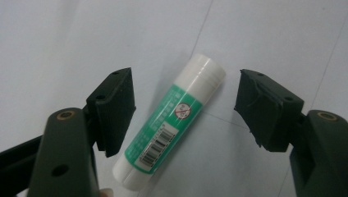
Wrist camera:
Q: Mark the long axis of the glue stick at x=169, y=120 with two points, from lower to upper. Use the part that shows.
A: x=122, y=185 and x=212, y=60
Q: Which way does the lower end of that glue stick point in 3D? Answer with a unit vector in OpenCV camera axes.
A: [-0.58, 0.81, 0.03]
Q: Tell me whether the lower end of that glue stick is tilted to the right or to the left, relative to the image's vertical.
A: To the left
